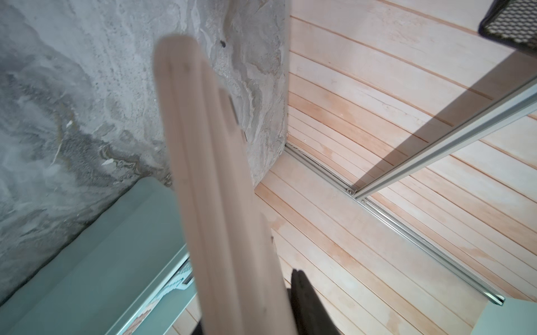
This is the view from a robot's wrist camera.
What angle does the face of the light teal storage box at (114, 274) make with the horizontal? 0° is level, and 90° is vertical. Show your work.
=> Normal (right, down, forward): (-0.11, -0.53, -0.84)
Up: (0.78, 0.57, -0.27)
Result: 81°
